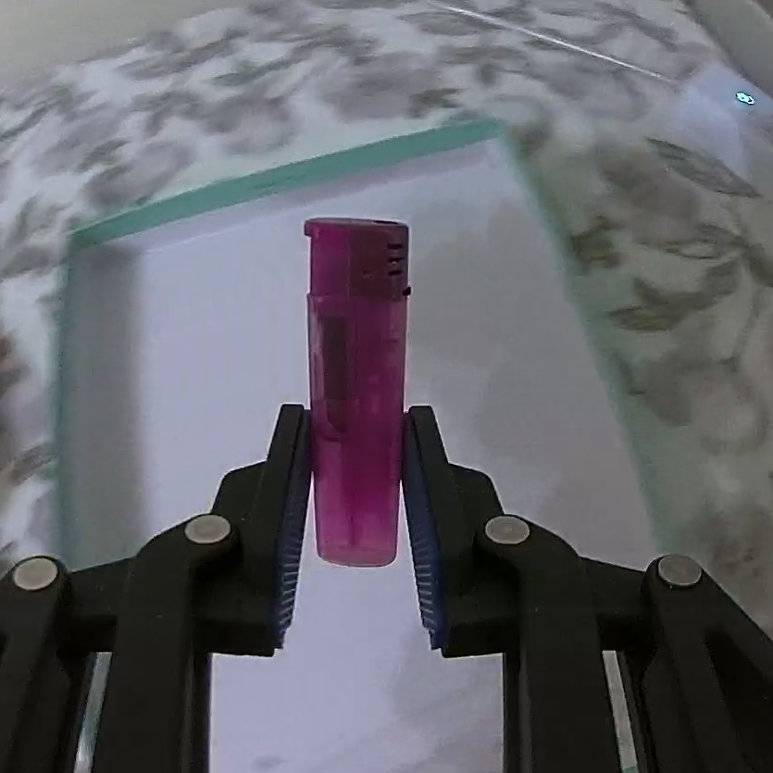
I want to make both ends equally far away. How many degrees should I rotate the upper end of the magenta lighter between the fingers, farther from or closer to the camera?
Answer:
Turn it farther from the camera by 21 deg
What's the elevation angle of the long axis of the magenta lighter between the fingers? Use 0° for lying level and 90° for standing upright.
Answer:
37 deg
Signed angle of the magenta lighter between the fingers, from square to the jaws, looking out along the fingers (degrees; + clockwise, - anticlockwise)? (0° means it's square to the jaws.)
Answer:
-1
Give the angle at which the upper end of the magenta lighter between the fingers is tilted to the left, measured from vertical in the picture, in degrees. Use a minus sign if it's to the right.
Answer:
1
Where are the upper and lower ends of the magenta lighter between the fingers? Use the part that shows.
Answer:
x=354, y=217 and x=357, y=567
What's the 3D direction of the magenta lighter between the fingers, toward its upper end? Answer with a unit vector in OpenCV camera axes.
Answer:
[0.00, -0.95, -0.32]
